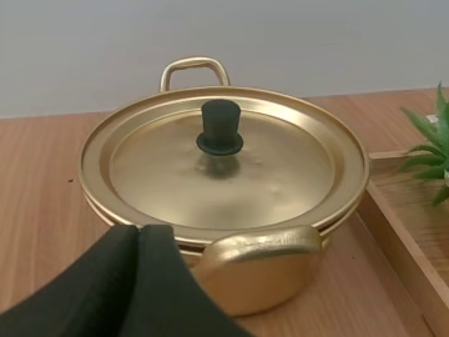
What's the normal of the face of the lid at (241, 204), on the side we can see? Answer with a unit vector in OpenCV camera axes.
(0.00, -0.82, -0.57)

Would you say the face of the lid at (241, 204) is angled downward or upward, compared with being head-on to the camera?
Upward.

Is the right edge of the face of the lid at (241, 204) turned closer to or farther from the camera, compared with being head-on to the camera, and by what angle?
2° farther from the camera.

